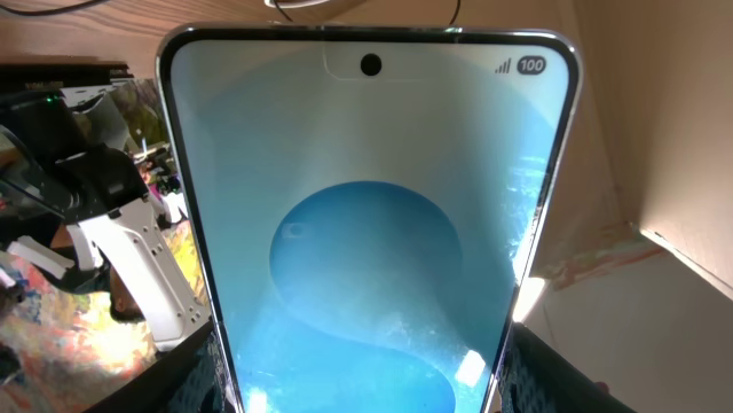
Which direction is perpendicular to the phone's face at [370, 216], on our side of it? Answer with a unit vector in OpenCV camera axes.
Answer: [0.02, 0.40, -0.92]
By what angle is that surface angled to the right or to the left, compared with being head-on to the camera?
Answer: 2 deg to the right
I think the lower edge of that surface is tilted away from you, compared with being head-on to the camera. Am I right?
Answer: Yes
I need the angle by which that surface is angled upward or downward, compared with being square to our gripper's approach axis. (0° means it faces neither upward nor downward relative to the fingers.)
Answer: 2 deg upward
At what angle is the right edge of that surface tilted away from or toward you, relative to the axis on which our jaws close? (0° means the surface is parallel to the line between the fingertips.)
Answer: 2 deg away from me
